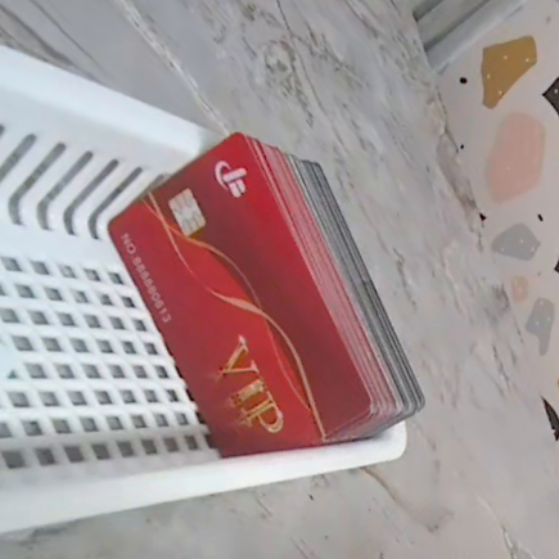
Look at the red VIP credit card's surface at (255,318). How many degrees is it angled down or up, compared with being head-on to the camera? 5 degrees up
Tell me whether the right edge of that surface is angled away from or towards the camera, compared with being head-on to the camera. Towards
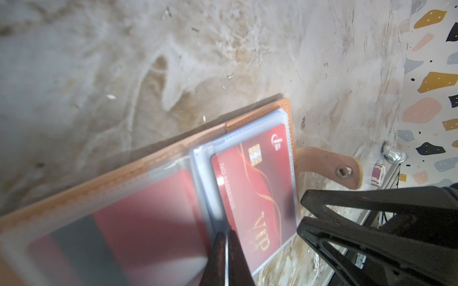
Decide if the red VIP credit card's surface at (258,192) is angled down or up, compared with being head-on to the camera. Down
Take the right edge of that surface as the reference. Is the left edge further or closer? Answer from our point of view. Closer
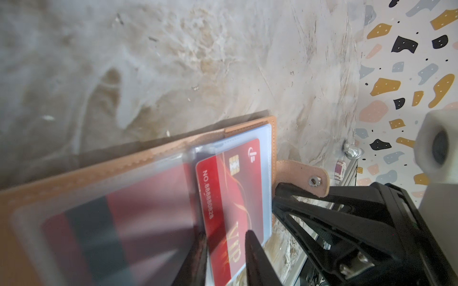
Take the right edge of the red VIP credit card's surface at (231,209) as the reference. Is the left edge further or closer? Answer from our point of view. Closer
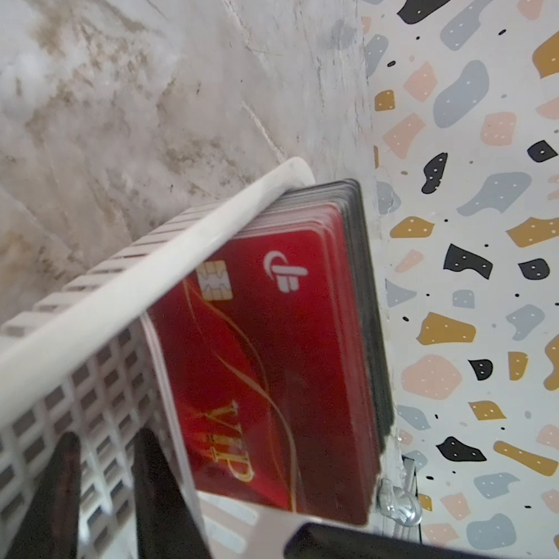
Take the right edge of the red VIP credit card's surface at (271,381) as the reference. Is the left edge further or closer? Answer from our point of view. Further
